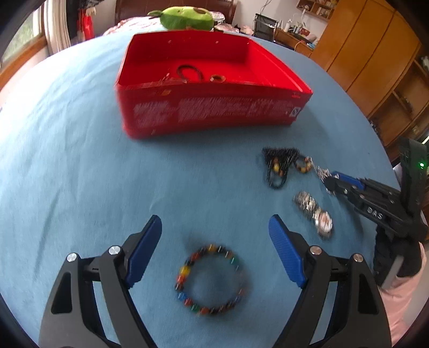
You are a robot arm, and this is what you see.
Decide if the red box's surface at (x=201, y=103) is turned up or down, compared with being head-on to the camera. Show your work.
Normal (right, down, forward): x=0.31, y=0.85, z=-0.42
Result: down

